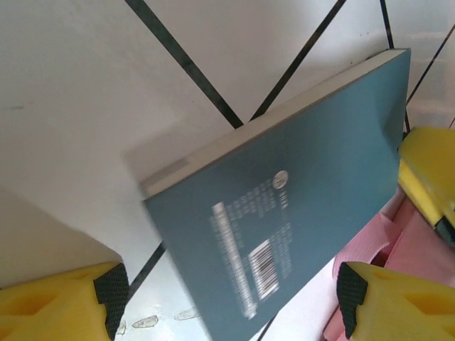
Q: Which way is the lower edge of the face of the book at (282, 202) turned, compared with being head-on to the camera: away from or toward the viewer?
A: Away.
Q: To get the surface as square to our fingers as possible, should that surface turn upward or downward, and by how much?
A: Turn it down by 5 degrees.
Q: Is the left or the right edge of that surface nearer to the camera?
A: Left.
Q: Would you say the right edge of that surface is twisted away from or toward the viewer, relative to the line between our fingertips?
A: Away.
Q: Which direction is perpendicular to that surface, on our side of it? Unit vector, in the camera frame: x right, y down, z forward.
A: [0.59, 0.29, -0.75]
